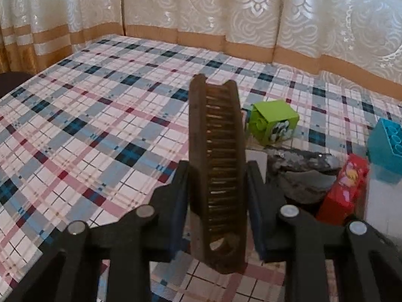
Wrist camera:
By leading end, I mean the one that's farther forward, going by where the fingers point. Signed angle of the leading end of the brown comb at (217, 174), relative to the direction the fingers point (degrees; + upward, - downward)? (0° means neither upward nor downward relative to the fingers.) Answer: 58
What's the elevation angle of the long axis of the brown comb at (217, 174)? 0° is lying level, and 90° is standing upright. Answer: 37°.
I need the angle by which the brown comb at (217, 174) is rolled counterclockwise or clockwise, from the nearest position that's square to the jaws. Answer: 2° CCW.
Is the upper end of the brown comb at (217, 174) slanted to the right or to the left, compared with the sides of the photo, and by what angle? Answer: 1° left.
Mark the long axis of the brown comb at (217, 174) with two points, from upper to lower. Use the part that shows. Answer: (215, 73) and (219, 273)
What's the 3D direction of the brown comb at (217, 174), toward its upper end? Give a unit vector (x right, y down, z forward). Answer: x=-0.01, y=-0.99, z=0.11
